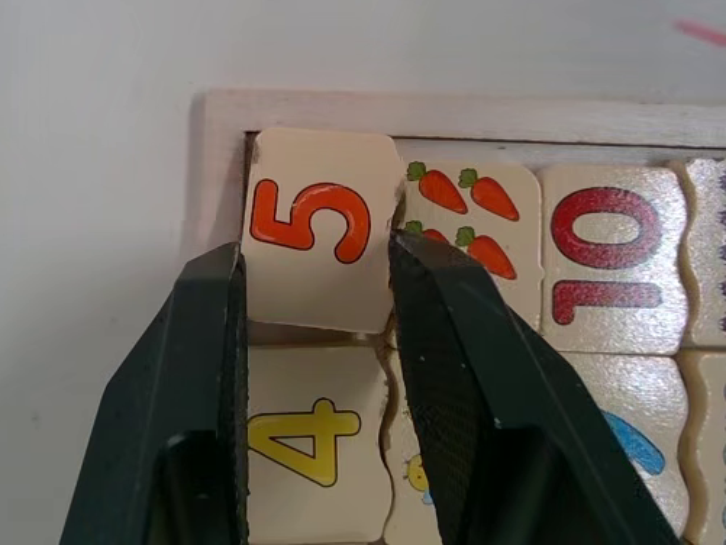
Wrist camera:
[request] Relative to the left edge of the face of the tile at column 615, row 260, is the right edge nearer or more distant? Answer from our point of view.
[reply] more distant
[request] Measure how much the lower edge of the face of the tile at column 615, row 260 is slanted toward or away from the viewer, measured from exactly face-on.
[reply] 1° away
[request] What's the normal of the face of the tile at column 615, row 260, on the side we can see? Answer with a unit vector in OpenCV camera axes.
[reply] [0.13, 0.04, -0.99]
